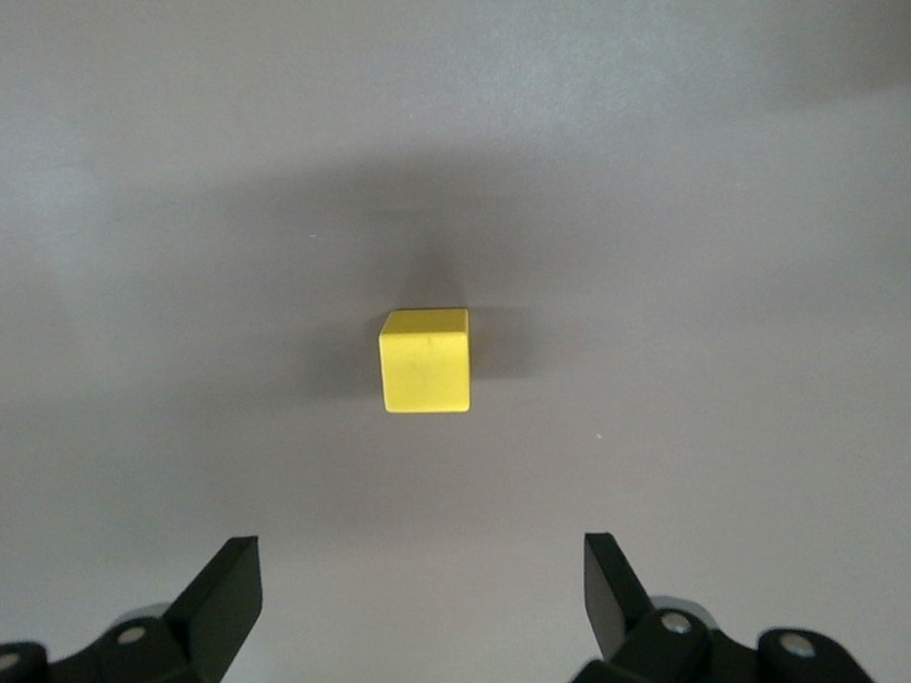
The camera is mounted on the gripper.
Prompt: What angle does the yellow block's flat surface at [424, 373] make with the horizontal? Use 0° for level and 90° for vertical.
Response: 3 degrees

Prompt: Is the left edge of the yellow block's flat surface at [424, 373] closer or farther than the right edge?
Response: farther

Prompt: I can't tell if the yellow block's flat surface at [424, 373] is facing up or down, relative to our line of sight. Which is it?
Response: down

